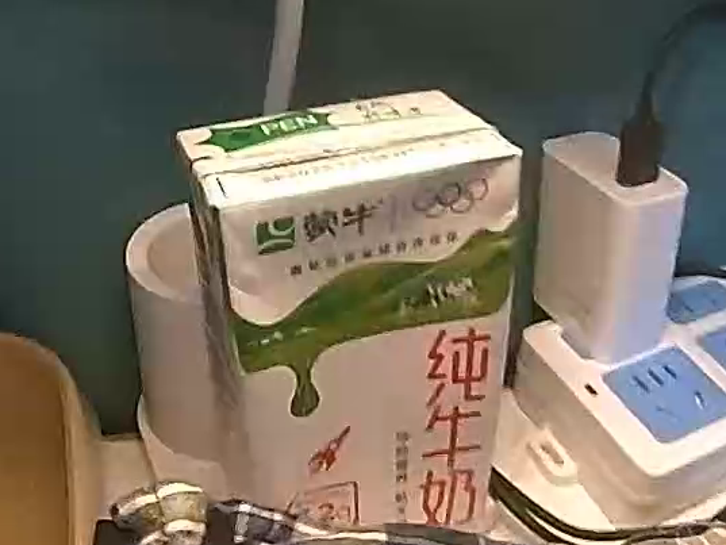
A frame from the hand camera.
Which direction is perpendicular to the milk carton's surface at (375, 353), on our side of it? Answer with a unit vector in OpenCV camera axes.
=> (0.33, 0.47, -0.82)
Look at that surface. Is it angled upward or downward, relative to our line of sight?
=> down
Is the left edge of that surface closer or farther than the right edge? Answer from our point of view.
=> closer
